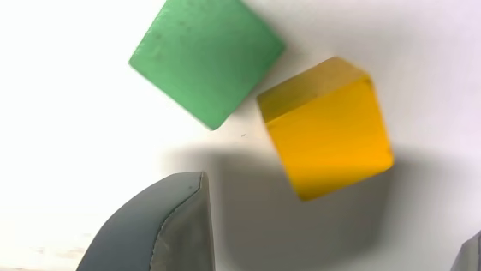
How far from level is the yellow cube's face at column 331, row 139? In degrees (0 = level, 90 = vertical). 1°.
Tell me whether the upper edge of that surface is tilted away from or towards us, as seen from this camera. Towards.
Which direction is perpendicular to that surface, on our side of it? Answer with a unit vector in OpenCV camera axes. [0.04, 0.34, -0.94]
